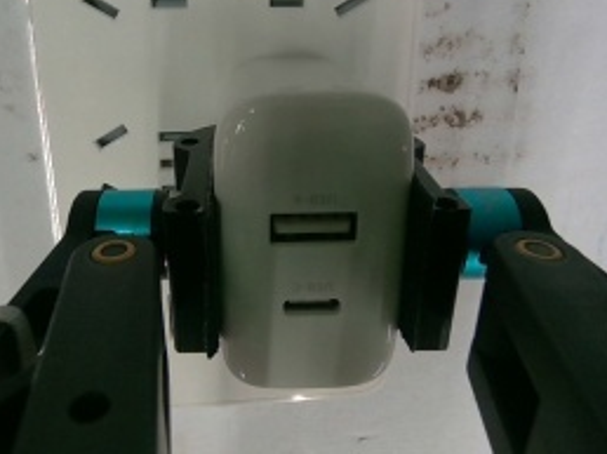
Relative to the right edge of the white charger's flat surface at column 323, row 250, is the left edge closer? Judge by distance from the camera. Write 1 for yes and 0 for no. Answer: 1
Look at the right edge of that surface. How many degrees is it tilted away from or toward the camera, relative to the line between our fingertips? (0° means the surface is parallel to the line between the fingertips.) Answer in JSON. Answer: {"direction": "away", "degrees": 2}
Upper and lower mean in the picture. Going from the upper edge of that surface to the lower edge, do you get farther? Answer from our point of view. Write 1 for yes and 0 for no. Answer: 1
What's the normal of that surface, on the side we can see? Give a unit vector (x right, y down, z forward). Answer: x=0.15, y=0.35, z=-0.92
